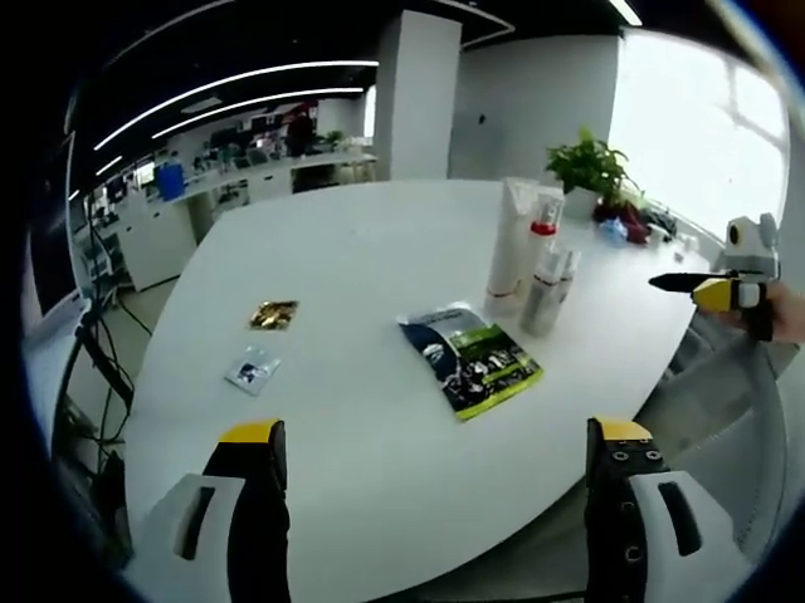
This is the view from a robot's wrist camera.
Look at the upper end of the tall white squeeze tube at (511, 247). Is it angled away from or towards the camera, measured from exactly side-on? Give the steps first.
Ends: upper (520, 178); lower (498, 316)
Axis, lower to upper (right, down, forward): x=-0.05, y=-0.82, z=-0.56
Result: Towards
